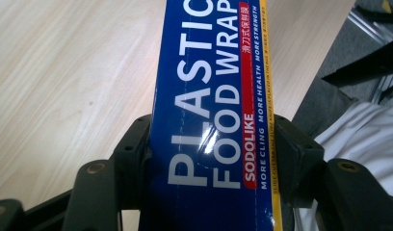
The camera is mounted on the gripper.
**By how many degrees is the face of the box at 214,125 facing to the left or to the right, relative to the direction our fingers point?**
2° to the right

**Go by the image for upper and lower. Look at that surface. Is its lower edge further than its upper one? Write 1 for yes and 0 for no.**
0

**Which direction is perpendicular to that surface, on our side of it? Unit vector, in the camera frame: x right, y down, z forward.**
(0.06, -0.31, -0.95)

